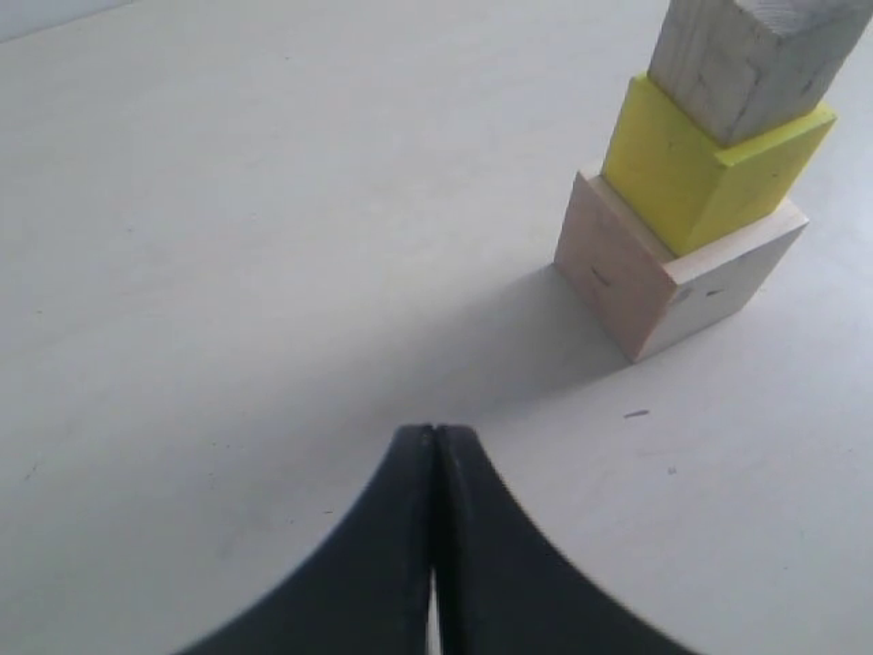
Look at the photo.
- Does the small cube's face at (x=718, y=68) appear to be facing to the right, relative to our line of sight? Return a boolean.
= False
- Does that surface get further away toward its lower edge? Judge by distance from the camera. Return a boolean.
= True
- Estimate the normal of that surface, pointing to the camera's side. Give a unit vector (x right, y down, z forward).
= (-0.86, 0.42, -0.29)
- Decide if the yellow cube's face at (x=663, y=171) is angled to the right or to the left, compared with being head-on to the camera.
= Left.
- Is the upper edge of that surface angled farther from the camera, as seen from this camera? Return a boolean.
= False
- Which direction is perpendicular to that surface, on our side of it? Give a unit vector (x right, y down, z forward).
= (-0.87, 0.41, -0.28)
